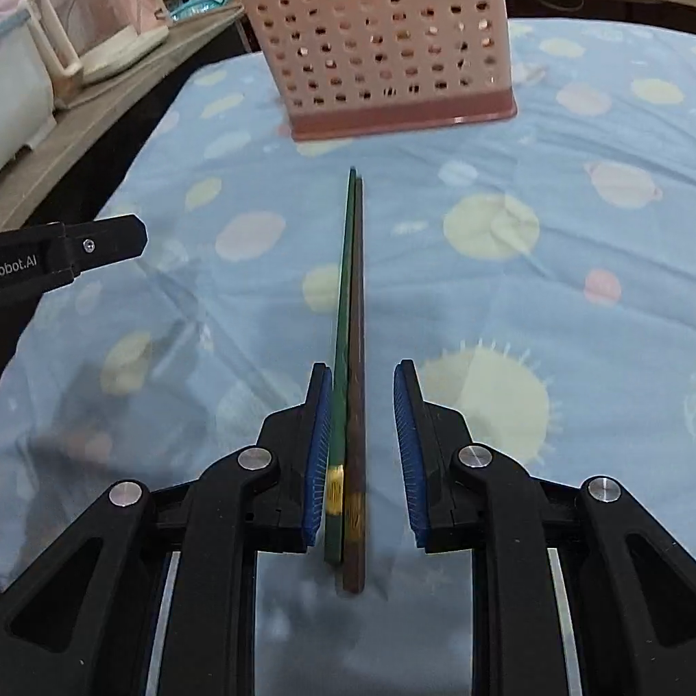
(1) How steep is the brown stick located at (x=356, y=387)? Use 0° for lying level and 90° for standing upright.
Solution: 0 degrees
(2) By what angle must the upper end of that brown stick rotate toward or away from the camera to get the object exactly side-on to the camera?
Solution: turn it 33 degrees toward the camera
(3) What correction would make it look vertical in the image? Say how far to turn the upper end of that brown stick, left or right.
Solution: turn it 1 degree left
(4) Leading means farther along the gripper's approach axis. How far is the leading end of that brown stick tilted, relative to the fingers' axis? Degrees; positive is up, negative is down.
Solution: 34
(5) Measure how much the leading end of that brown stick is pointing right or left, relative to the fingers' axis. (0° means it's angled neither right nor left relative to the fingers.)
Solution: 0 degrees
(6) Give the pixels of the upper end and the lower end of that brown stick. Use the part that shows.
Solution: (x=359, y=177) and (x=354, y=593)
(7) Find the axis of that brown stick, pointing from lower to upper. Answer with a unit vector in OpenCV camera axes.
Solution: [0.02, -0.86, 0.51]
